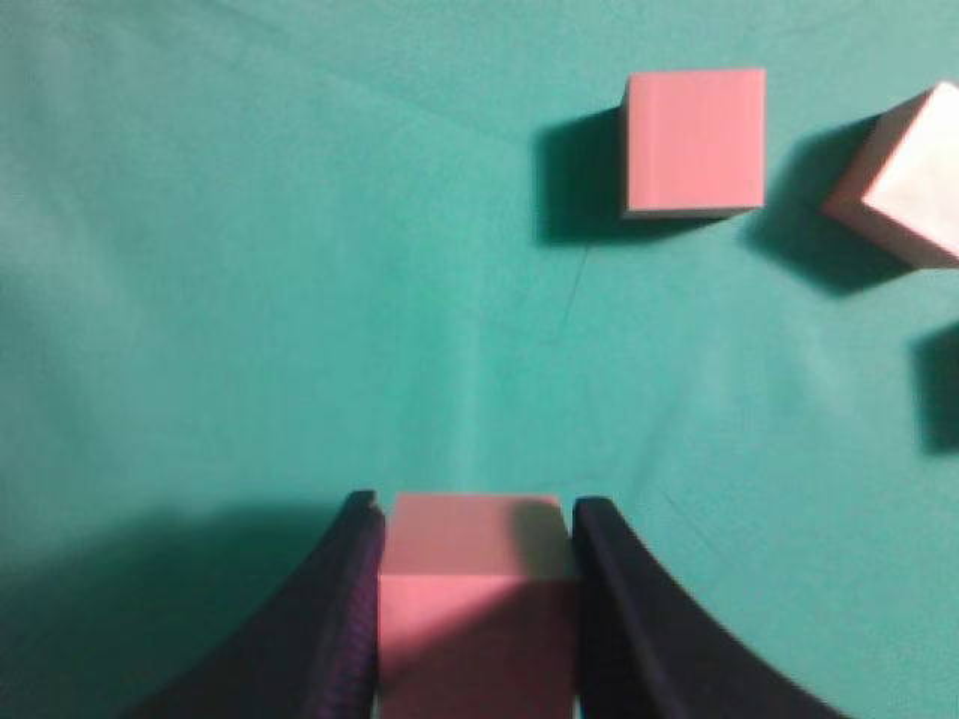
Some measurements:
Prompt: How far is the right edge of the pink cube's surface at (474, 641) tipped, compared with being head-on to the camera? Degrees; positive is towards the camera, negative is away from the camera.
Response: 1

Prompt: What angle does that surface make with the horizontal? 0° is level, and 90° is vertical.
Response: 9 degrees

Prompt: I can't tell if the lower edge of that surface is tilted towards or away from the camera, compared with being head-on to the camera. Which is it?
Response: away from the camera

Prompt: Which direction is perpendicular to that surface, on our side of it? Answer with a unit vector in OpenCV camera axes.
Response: (-0.01, 0.18, -0.98)

